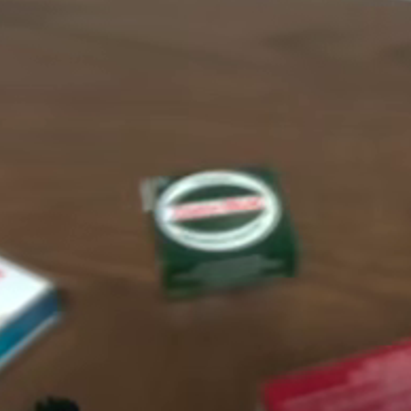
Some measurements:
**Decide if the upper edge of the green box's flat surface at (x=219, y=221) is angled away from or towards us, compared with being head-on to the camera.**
Away.

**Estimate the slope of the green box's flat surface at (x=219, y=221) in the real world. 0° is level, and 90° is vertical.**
4 degrees.

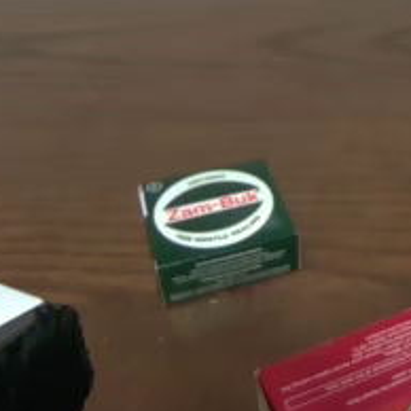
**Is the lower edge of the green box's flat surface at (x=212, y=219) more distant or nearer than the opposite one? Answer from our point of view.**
Nearer.

